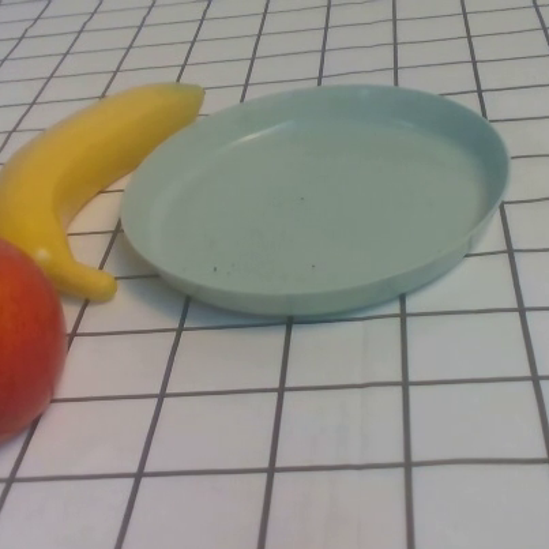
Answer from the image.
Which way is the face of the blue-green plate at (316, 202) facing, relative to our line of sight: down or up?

up

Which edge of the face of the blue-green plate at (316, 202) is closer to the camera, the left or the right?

right

